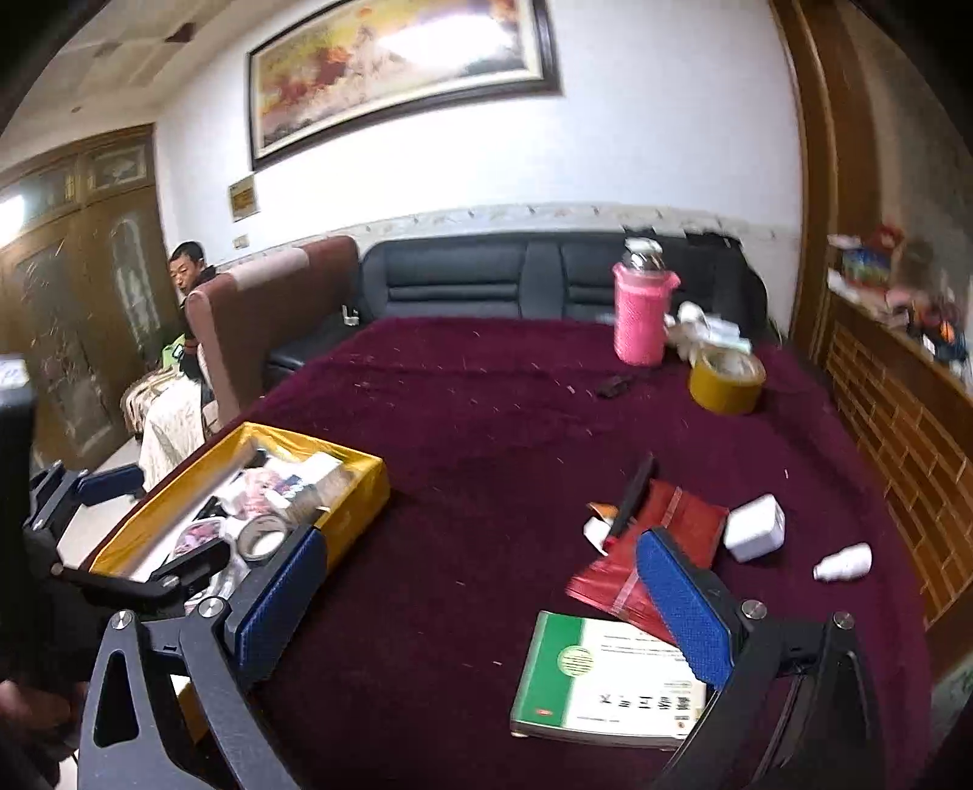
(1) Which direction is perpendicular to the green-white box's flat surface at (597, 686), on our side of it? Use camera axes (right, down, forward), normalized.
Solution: (-0.10, -0.86, -0.50)
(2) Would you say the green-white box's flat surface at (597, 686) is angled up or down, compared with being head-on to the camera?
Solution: Up
